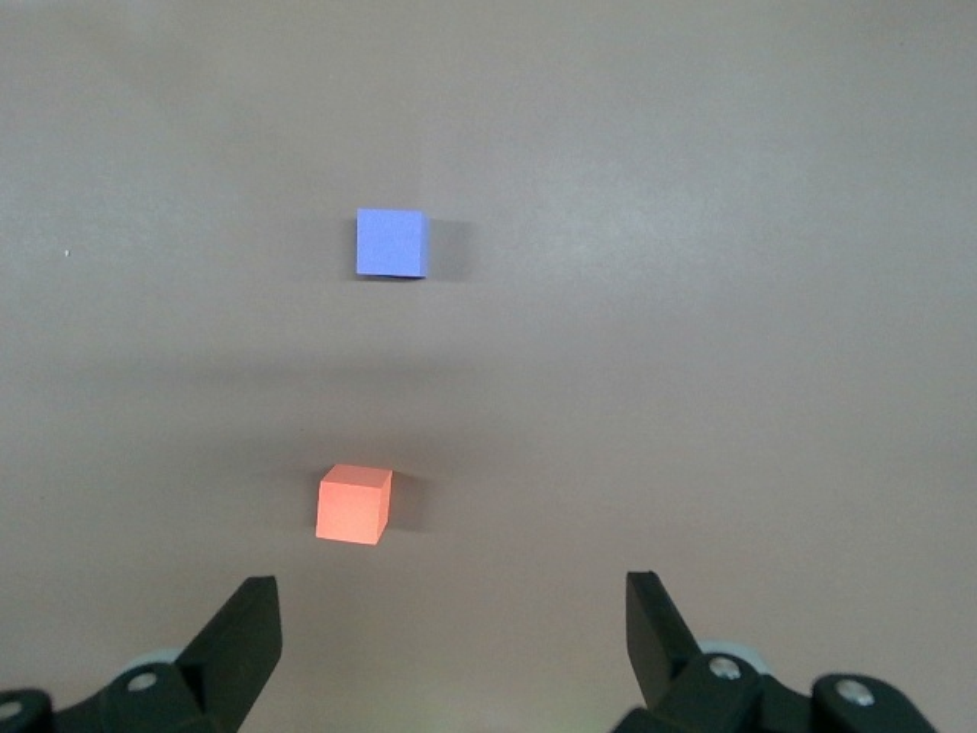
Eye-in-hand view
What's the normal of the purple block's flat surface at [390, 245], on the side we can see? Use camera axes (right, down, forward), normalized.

(-0.03, 0.18, -0.98)

